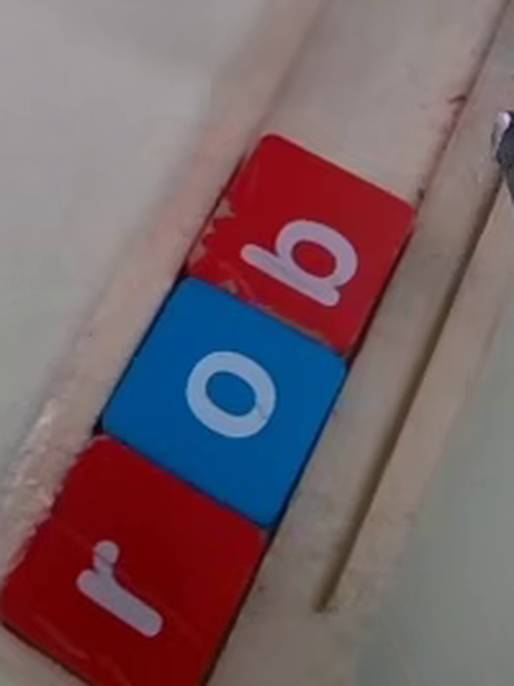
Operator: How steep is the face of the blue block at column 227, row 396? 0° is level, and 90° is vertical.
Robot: 2°.
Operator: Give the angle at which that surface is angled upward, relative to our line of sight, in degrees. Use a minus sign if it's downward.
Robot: 14
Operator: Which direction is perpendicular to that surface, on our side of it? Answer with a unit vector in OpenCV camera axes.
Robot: (0.15, -0.29, -0.94)
